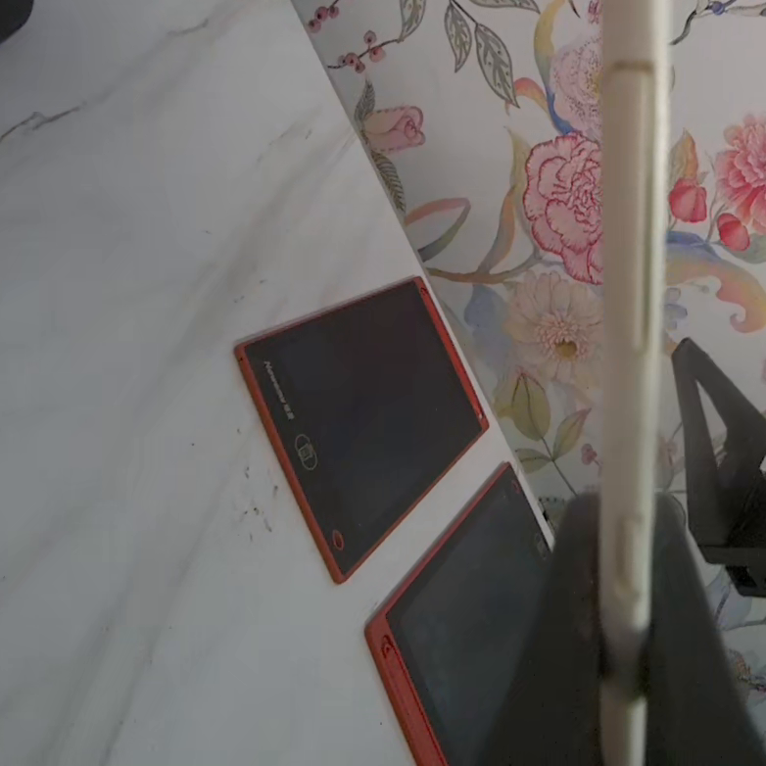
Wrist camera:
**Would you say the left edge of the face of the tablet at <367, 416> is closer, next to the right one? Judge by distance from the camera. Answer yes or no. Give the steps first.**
Normal (right, down, forward): [0.74, -0.35, -0.57]
Result: Yes.

